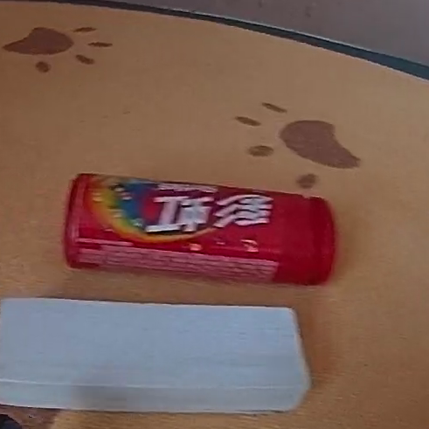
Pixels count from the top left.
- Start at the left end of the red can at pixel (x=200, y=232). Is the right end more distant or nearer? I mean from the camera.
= more distant
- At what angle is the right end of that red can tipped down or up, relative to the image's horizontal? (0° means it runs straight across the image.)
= down by 7 degrees
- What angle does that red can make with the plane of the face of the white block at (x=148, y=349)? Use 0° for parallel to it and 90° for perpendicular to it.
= 3 degrees
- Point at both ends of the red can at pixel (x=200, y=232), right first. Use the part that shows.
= (x=335, y=248) and (x=65, y=217)
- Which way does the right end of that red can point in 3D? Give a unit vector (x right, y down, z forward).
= x=0.98, y=0.12, z=0.17
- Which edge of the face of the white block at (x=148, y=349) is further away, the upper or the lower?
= the upper edge
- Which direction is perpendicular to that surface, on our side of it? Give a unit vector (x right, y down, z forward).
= x=0.16, y=-0.72, z=-0.68
